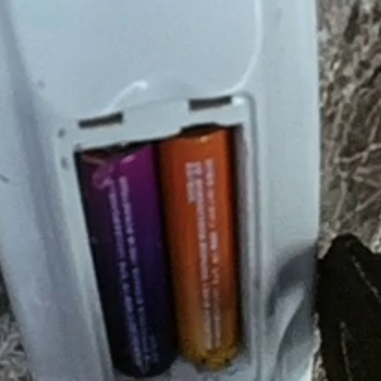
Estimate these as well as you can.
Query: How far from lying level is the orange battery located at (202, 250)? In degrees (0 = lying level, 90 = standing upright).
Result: 1°.
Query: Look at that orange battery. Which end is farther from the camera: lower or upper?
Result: Lower.
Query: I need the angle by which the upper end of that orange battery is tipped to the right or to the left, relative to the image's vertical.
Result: 6° left.
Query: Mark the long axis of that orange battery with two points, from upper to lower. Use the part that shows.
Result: (189, 131) and (212, 369)
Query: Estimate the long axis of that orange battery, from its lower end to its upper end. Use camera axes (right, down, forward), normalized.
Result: (-0.10, -0.85, -0.52)
